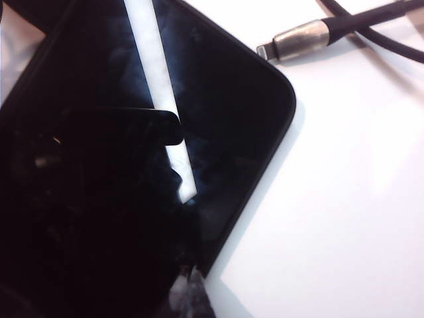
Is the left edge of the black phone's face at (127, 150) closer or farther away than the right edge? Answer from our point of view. farther away
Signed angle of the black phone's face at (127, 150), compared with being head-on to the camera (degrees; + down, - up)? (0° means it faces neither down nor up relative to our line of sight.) -9
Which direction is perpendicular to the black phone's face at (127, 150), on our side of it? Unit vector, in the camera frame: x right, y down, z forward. [-0.07, -0.11, -0.99]
